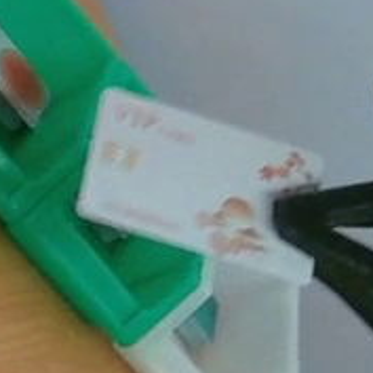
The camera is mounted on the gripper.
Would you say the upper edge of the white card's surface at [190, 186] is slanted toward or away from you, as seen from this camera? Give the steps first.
Normal (right, down, forward): x=0.39, y=-0.41, z=-0.83
Result: Away from me.

